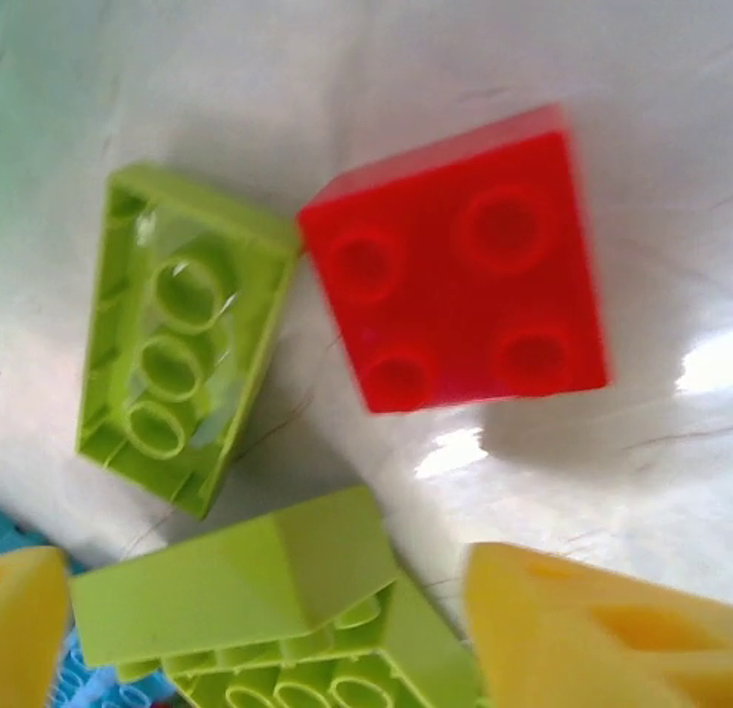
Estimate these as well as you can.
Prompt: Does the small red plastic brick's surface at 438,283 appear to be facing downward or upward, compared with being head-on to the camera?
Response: down

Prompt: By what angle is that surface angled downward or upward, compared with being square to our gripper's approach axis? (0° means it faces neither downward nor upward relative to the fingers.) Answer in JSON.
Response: {"direction": "down", "degrees": 1}

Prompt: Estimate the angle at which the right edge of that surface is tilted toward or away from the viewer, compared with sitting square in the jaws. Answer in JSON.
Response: {"direction": "toward", "degrees": 22}

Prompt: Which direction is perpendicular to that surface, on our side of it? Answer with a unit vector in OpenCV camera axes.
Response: [-0.21, 0.43, -0.88]

